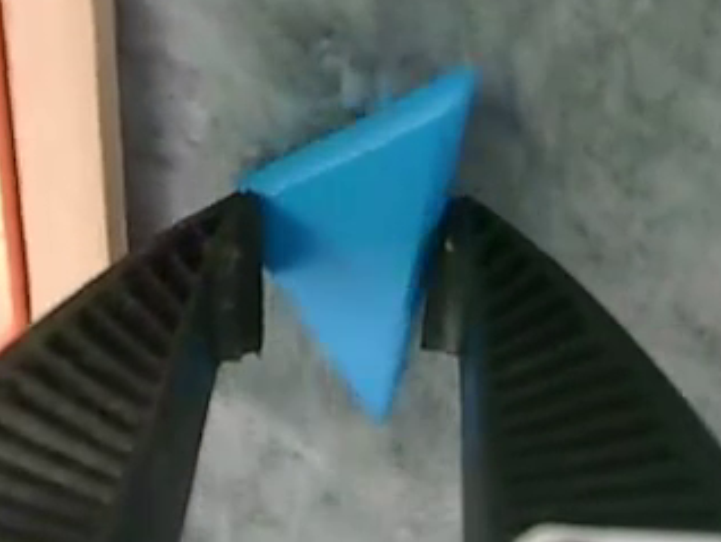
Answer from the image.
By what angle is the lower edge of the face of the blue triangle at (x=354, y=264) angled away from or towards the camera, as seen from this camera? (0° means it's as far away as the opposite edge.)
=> Away by 31°
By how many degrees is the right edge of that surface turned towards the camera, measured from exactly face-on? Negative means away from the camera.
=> 9
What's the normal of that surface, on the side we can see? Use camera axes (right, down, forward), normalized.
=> x=-0.13, y=0.52, z=-0.85
